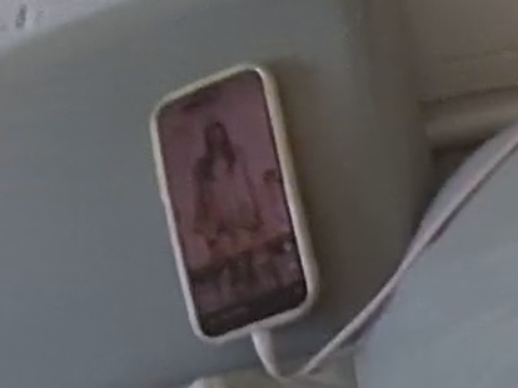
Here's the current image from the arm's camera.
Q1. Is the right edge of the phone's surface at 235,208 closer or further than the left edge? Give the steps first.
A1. Normal (right, down, forward): (-0.35, -0.12, -0.93)
Result: closer

